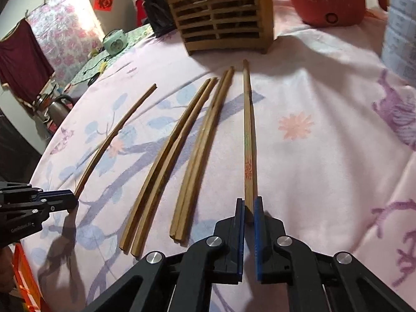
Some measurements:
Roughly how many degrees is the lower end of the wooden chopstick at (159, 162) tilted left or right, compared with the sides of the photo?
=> 27 deg left
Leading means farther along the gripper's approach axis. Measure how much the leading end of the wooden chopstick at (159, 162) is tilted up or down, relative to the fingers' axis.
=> 43 deg up
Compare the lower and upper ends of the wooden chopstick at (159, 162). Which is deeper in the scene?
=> The upper end
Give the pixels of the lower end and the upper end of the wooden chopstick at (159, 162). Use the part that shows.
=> (121, 250) and (209, 79)
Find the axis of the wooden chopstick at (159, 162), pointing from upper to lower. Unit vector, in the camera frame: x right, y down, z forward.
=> [-0.36, 0.82, -0.45]
